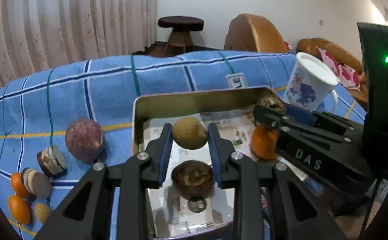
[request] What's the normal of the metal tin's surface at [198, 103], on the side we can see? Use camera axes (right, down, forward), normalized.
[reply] x=0.26, y=0.77, z=-0.58
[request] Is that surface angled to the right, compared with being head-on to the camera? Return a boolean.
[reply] true
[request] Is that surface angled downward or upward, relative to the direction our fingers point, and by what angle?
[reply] down by 26 degrees
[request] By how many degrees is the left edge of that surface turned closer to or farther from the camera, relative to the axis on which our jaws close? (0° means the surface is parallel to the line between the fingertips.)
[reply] closer by 14 degrees
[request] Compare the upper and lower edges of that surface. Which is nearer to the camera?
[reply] upper
